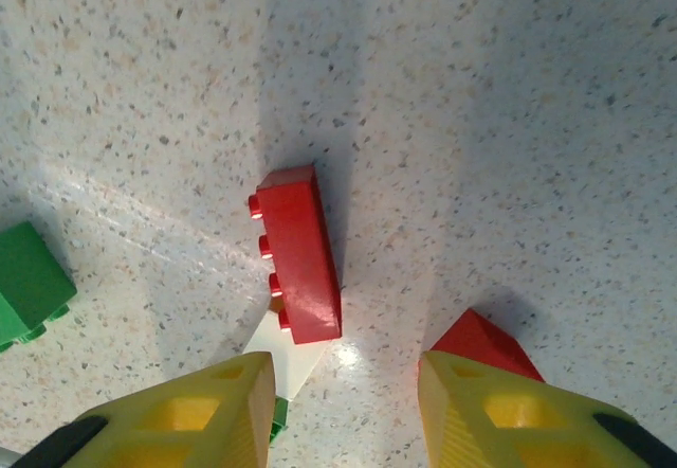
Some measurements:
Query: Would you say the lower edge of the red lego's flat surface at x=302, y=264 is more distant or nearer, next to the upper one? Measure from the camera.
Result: More distant
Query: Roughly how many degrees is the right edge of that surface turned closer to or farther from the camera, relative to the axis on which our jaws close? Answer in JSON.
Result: {"direction": "farther", "degrees": 1}
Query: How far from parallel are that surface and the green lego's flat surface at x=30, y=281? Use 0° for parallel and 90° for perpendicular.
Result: 87°
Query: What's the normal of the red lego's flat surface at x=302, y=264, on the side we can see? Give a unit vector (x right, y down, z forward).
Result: [0.00, 0.30, -0.95]
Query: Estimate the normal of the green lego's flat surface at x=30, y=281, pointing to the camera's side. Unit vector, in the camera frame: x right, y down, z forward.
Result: [0.90, -0.39, -0.18]
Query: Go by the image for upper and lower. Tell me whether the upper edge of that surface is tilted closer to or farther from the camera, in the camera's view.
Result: Farther
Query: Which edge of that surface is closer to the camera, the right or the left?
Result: The left edge
